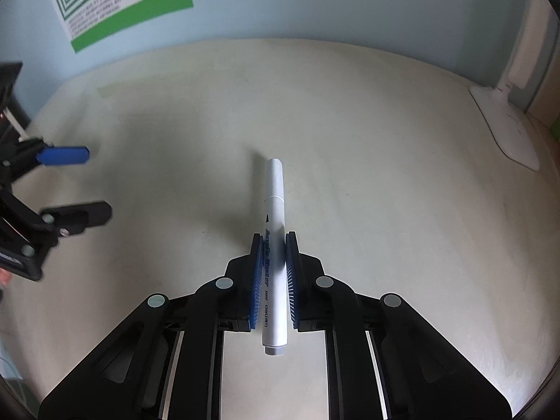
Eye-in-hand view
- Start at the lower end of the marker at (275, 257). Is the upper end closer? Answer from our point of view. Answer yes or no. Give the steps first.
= Ends: upper (275, 158); lower (275, 355)
Axis, lower to upper (right, down, forward): x=-0.01, y=-0.86, z=0.51
Result: no
